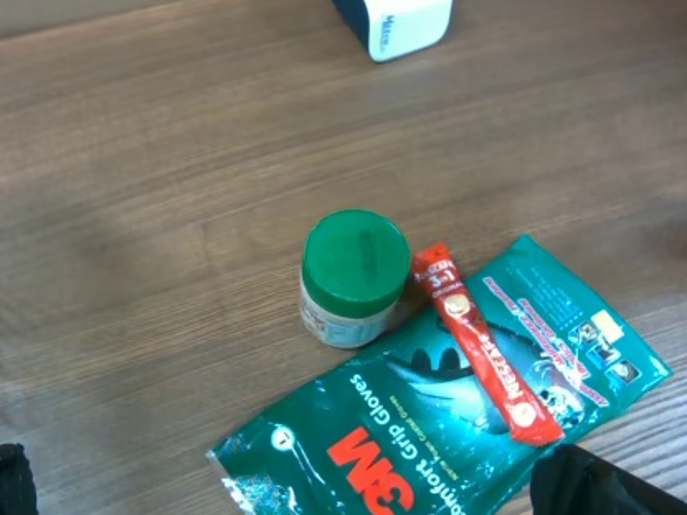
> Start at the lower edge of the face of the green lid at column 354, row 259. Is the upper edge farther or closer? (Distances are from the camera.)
farther
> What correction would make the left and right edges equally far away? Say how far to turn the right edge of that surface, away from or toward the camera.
turn it 6° toward the camera
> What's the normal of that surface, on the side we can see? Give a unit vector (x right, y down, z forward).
[0.07, -0.47, -0.88]
